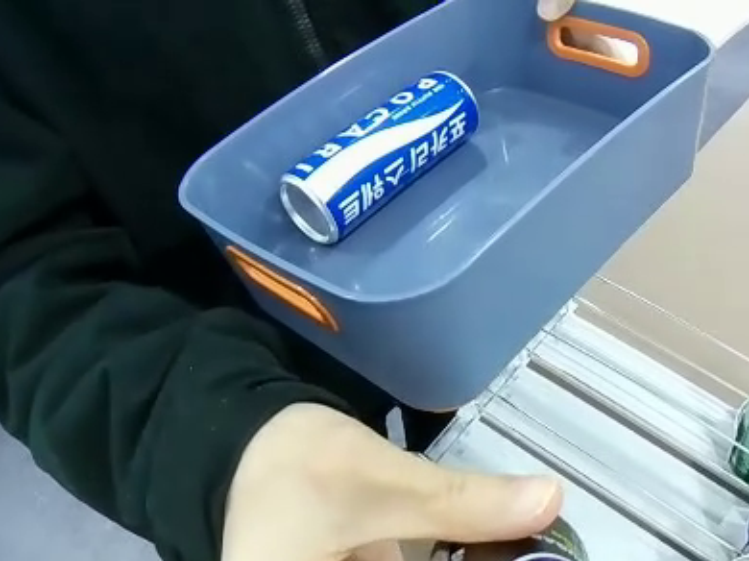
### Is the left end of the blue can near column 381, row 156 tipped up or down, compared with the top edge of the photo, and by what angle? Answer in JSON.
{"direction": "down", "degrees": 39}

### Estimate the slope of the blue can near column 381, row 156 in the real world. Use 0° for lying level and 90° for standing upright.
0°

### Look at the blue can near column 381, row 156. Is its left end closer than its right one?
Yep

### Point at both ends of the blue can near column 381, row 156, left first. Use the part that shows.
column 297, row 228 and column 468, row 87

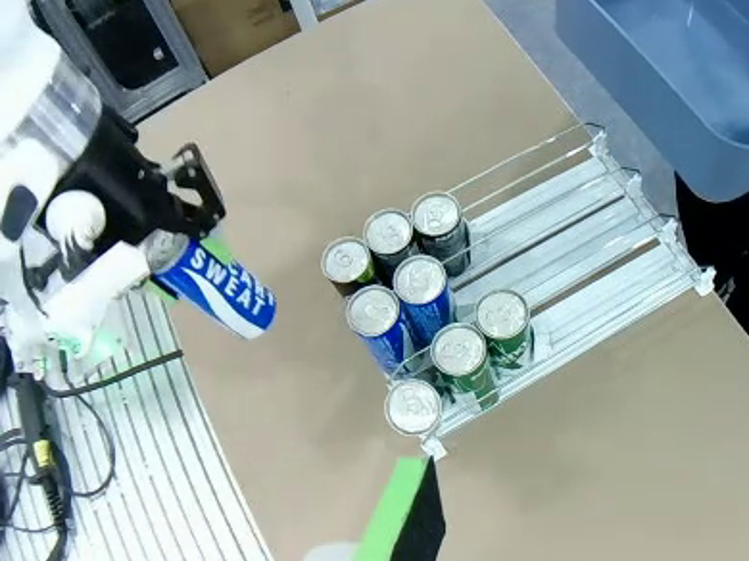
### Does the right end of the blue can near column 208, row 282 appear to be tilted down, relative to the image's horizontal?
Yep

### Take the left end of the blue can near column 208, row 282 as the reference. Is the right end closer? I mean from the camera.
Nope

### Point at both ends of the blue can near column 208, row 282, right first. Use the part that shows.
column 271, row 324 and column 147, row 238

